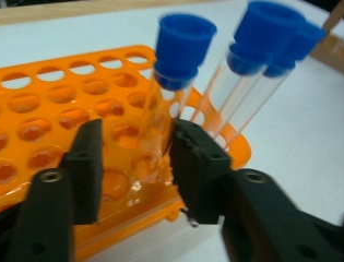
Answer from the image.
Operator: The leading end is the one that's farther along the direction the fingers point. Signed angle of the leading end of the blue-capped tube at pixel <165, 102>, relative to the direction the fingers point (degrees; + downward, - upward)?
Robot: 56
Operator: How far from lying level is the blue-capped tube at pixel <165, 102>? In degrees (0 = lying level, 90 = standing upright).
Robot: 84°.
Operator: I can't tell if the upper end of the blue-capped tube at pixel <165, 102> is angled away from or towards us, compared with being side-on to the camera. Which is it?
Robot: Towards.
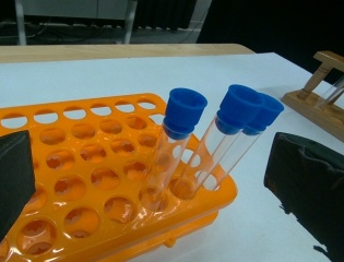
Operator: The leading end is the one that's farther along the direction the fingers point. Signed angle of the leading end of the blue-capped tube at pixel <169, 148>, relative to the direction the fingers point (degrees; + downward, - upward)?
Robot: 65
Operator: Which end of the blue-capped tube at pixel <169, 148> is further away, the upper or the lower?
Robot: Lower.
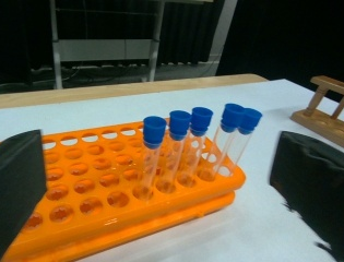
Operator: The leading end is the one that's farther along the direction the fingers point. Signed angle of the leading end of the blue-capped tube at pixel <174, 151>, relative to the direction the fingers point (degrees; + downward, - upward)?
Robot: 73
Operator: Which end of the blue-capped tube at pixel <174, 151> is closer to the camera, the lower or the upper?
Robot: Upper.
